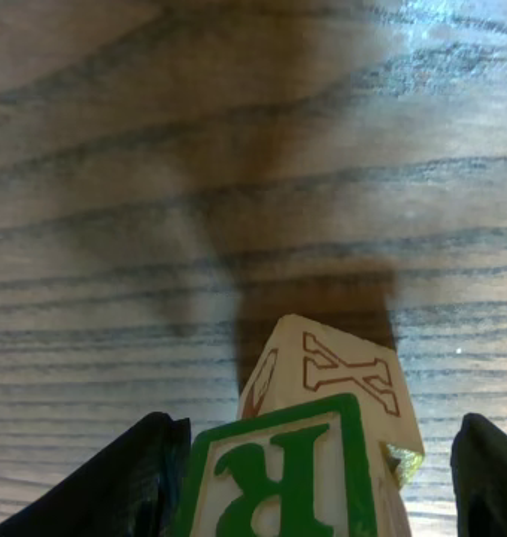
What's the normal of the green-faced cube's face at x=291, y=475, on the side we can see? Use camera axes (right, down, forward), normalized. x=-0.37, y=-0.82, z=-0.43
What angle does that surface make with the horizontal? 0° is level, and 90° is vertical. 89°
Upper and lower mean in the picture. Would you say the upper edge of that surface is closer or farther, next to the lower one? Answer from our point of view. farther
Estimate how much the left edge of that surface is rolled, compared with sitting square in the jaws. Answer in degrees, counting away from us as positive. 19
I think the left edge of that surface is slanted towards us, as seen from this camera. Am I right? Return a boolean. false
